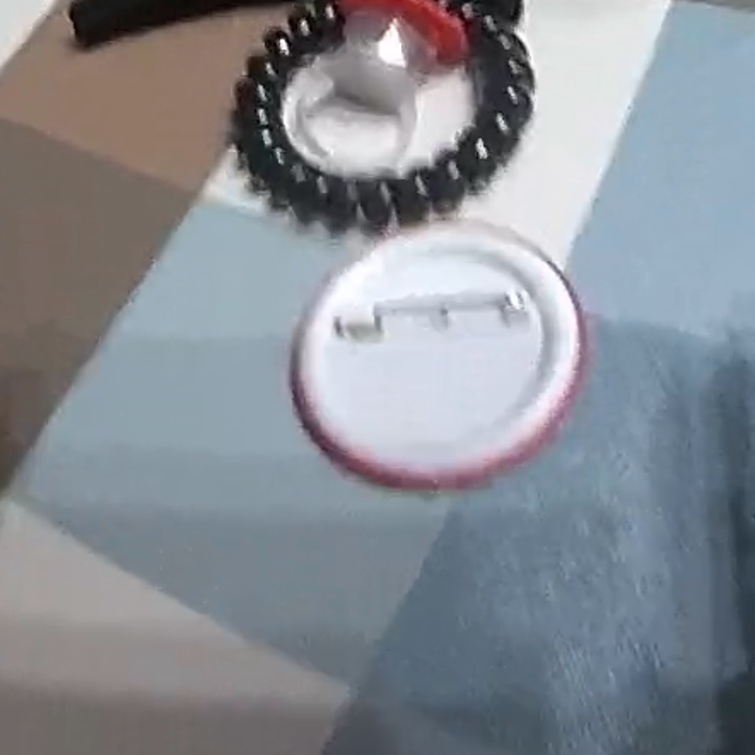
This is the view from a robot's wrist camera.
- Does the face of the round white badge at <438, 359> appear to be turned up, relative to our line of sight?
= yes
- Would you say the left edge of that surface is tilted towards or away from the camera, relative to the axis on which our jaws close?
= away
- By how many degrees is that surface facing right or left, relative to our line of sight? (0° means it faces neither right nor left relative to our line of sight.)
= left by 12 deg
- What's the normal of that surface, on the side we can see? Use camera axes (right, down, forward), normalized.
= (-0.23, -0.38, -0.89)
